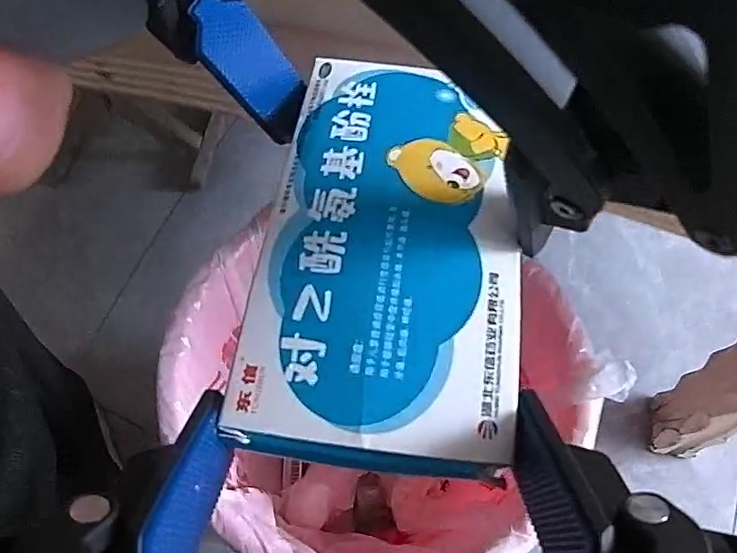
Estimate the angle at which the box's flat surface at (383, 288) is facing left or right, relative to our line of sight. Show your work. Normal (right, down, forward): [0.02, -0.43, -0.90]
Result: 3 degrees right
